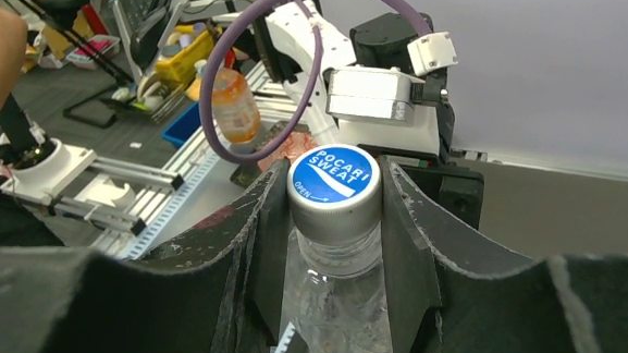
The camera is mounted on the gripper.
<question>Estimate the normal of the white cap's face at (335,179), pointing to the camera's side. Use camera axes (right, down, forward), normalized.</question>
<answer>x=-0.11, y=-0.64, z=-0.76</answer>
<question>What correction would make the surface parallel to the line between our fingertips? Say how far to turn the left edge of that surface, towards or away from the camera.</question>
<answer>turn it 4 degrees towards the camera</answer>
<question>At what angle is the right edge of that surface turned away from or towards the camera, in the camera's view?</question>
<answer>6 degrees towards</answer>
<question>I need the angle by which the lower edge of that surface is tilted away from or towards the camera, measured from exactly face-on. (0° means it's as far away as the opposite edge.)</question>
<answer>40 degrees towards</answer>
